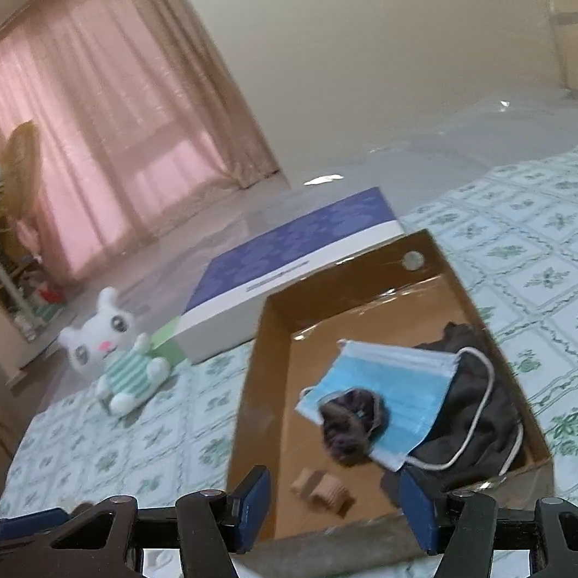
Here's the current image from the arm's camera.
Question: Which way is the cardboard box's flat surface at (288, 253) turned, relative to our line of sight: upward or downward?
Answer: Up.

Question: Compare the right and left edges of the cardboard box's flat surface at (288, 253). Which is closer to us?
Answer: Right.

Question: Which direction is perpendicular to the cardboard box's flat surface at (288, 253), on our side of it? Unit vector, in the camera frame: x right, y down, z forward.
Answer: [-0.46, -0.80, -0.39]

